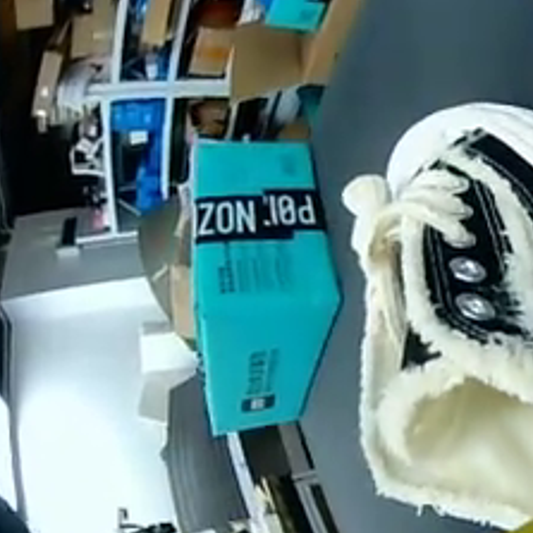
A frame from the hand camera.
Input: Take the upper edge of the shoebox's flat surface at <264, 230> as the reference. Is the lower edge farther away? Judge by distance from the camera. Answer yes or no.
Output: No.
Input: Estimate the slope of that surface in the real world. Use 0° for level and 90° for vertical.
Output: 89°.
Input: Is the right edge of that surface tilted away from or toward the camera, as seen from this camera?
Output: Away.
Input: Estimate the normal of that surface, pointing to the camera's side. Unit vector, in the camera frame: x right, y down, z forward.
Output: [0.12, -0.57, -0.81]
